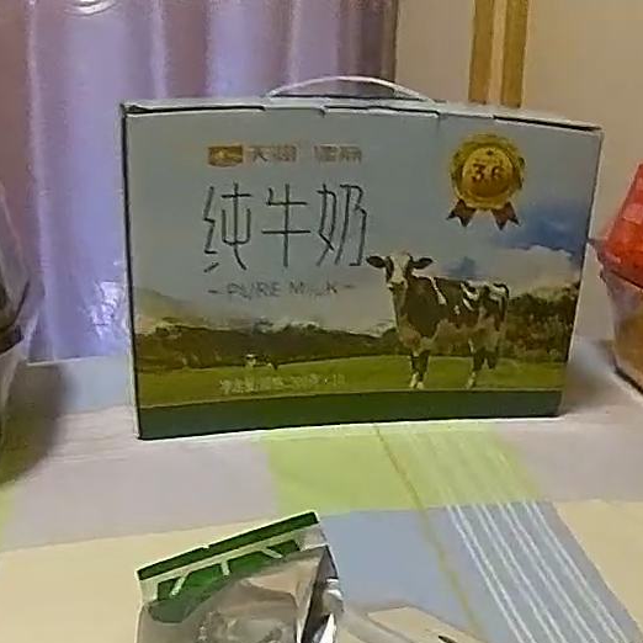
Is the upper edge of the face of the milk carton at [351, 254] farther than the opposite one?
nope
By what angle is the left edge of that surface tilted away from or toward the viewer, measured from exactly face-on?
toward by 15°
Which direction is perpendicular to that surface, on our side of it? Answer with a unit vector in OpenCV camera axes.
(0.23, 0.28, -0.93)
